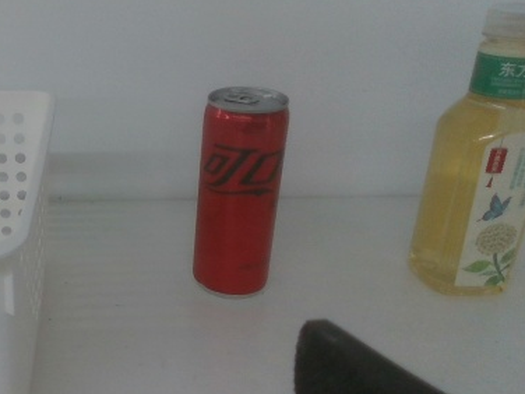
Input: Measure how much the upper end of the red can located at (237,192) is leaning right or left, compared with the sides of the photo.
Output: 5° right
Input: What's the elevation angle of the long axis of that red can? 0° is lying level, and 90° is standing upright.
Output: 85°
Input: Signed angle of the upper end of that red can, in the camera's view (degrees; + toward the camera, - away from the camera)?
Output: 29
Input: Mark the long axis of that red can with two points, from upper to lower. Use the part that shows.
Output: (246,87) and (228,295)
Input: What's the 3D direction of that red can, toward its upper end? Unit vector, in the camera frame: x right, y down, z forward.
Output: [0.09, -0.88, -0.47]
